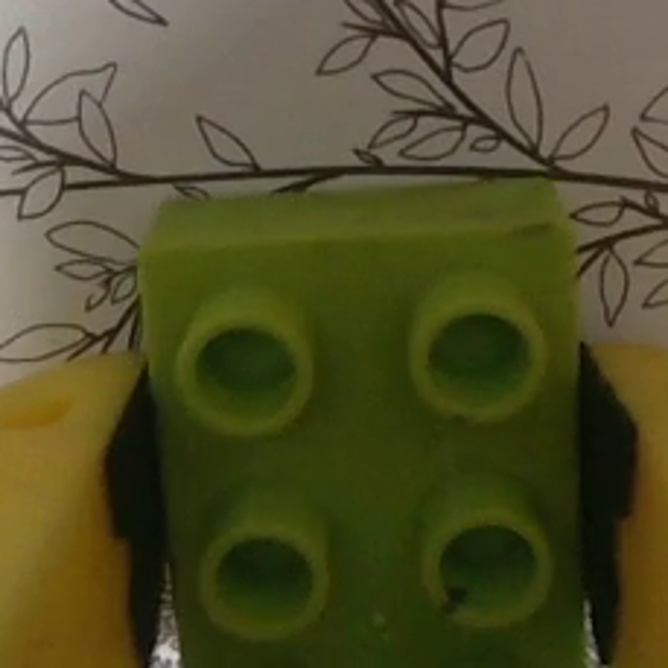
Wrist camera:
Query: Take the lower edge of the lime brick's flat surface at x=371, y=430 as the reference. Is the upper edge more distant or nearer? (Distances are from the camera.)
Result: nearer
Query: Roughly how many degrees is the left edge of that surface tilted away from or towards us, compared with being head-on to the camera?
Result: 0°
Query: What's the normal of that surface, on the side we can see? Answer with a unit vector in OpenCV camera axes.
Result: (-0.04, 0.42, -0.91)
